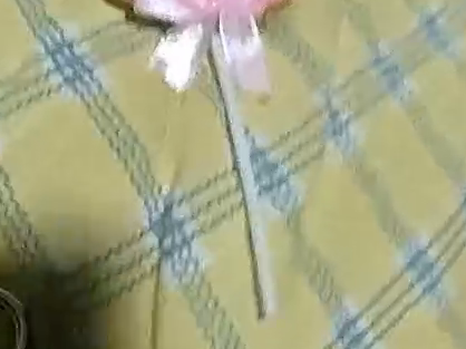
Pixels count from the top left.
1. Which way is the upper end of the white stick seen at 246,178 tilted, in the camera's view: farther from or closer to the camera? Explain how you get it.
Ends: upper 215,41; lower 270,317
Axis, lower to upper (right, down, forward): (-0.20, -0.95, 0.25)
Result: farther from the camera
